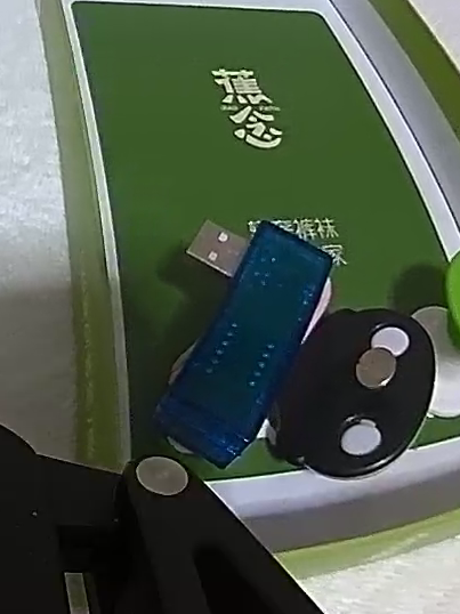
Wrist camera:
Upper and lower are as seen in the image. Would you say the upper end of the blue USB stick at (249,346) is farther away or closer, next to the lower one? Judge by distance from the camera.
Farther away.
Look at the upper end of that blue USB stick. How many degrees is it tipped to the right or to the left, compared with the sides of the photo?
To the right by 27 degrees.
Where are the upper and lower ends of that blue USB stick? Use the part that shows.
(299,233) and (189,454)
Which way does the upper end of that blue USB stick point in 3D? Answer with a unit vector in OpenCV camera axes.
(0.39, -0.75, 0.53)
